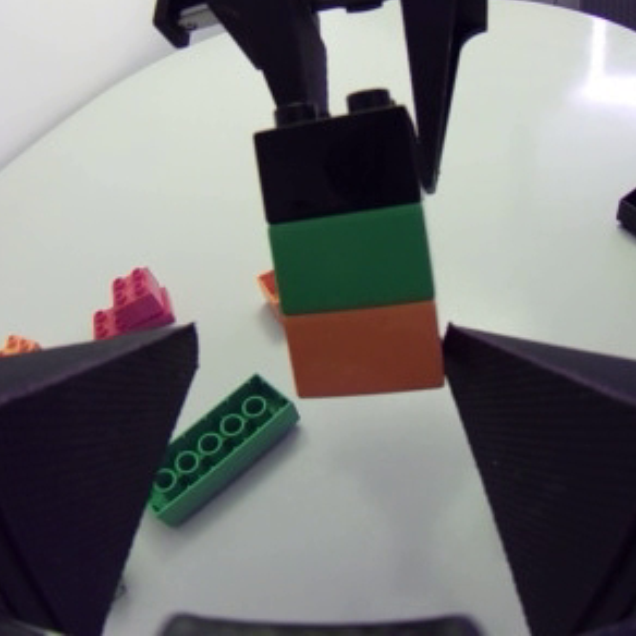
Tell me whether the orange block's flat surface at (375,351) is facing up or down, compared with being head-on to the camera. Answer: Down
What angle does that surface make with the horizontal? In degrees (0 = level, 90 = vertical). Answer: 60 deg
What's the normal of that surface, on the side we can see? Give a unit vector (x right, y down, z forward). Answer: x=-0.14, y=0.34, z=-0.93
